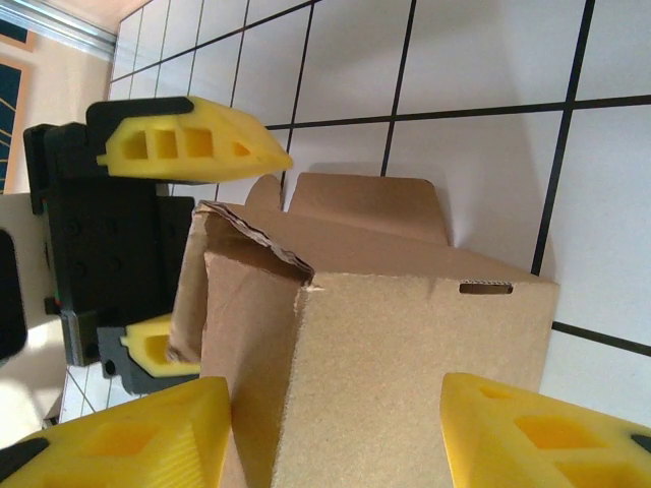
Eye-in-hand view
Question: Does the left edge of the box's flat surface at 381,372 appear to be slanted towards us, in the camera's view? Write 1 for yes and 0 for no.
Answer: 1

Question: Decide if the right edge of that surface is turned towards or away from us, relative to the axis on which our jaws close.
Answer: away

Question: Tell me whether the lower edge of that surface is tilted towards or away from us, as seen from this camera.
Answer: away

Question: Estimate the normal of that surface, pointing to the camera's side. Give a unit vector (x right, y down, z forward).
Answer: x=0.68, y=0.14, z=-0.72

